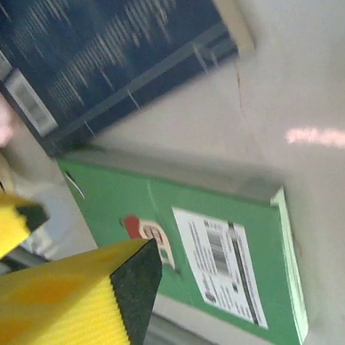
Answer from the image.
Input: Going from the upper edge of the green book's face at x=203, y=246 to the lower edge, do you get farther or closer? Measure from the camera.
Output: Farther.
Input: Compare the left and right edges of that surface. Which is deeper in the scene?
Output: The left edge.
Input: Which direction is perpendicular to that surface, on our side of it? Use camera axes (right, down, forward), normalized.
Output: [-0.67, 0.50, -0.56]
